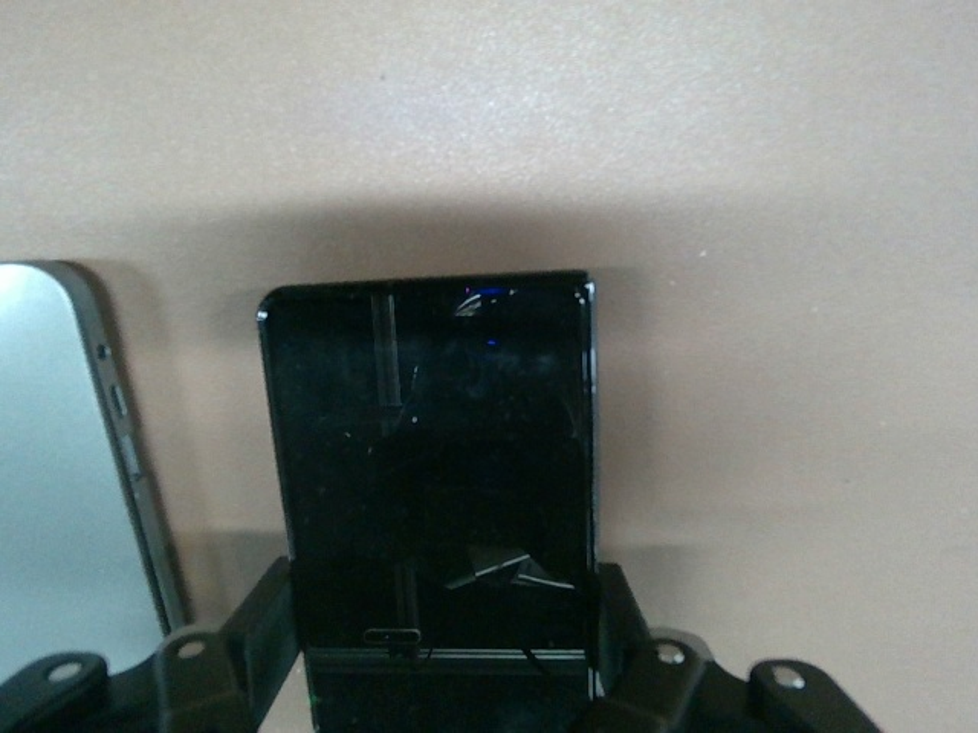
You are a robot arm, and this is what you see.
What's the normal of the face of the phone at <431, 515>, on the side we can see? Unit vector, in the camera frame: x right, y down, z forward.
[-0.06, 0.21, -0.98]

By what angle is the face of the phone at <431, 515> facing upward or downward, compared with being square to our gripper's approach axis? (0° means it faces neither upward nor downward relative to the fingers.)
6 degrees downward

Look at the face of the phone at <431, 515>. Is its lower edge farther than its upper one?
Yes

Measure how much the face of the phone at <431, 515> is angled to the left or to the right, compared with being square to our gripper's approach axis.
4 degrees to the left

